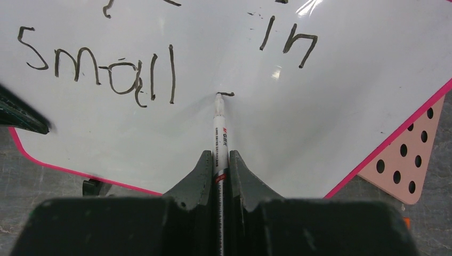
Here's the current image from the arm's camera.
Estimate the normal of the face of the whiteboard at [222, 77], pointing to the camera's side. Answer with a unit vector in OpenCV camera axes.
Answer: (-0.09, 0.63, -0.77)
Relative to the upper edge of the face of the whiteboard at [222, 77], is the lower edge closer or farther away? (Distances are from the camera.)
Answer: farther away
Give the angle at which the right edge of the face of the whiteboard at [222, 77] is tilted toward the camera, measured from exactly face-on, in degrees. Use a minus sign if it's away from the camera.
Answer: 6
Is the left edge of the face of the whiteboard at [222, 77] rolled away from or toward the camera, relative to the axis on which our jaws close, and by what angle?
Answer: 5 degrees away
